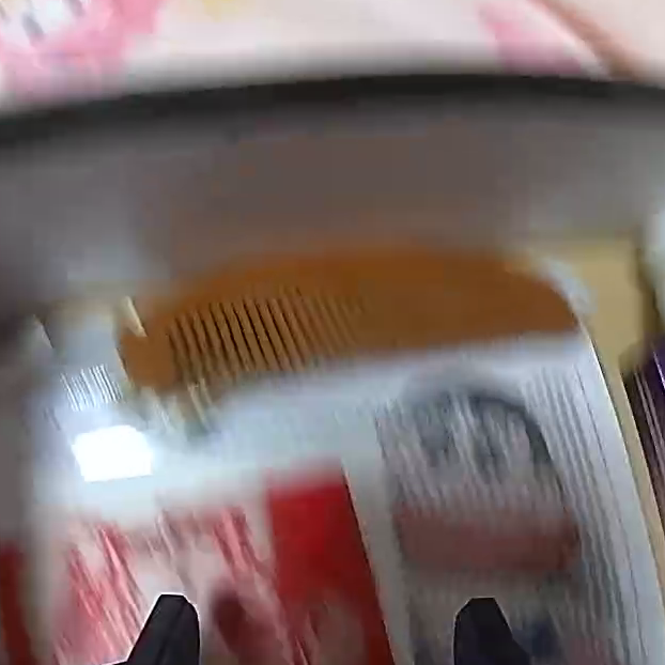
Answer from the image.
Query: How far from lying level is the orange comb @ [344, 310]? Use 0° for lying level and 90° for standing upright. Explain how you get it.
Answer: Ends: right [573, 280]; left [117, 350]
Axis, left to right (right, down, forward): x=0.97, y=-0.16, z=0.20
Up: x=0.11, y=-0.43, z=-0.90
Result: 0 degrees.
